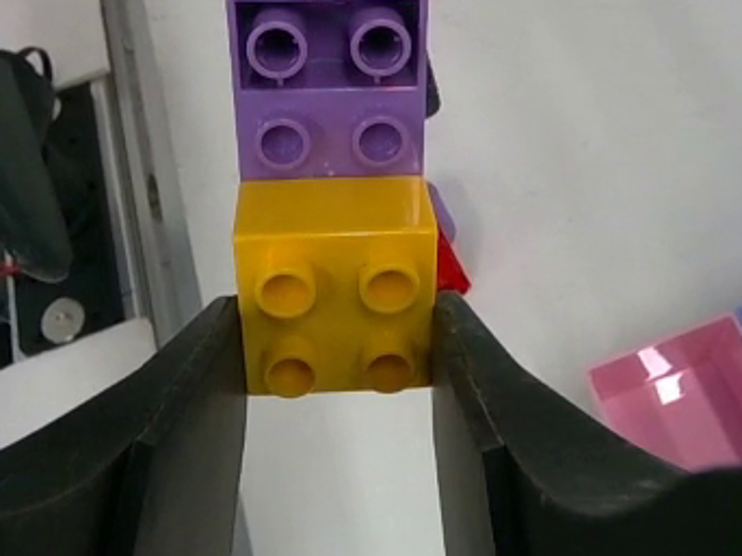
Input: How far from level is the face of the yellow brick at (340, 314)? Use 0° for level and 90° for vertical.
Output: 51 degrees
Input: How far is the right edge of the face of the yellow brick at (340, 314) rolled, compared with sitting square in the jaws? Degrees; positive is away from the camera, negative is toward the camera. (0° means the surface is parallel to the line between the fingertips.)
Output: 4
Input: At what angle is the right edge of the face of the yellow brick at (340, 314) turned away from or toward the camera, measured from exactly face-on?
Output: away from the camera by 2 degrees
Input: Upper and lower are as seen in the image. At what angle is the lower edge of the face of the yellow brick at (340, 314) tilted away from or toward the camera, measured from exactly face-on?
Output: away from the camera by 29 degrees
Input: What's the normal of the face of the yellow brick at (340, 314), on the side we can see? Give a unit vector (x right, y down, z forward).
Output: [0.06, 0.44, -0.90]
